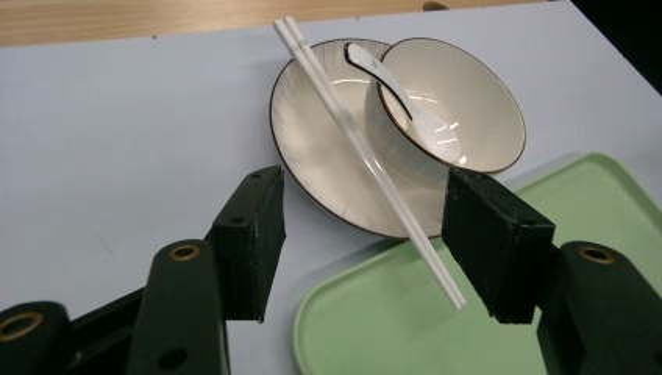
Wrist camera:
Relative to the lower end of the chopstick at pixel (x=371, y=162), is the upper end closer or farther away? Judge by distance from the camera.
Farther away
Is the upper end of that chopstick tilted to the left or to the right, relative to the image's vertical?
Left
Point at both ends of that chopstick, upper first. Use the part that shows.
(x=280, y=17) and (x=462, y=307)
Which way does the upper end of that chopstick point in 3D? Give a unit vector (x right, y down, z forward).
(-0.48, -0.84, 0.27)
